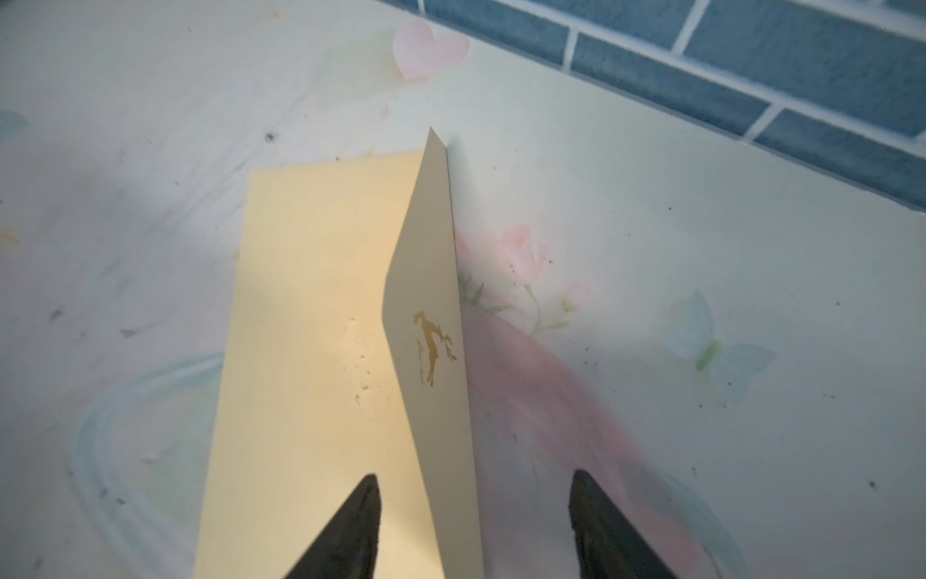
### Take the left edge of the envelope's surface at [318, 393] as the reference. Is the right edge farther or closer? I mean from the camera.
closer

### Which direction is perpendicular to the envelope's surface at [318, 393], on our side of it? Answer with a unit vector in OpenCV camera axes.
x=-0.07, y=-0.38, z=-0.92

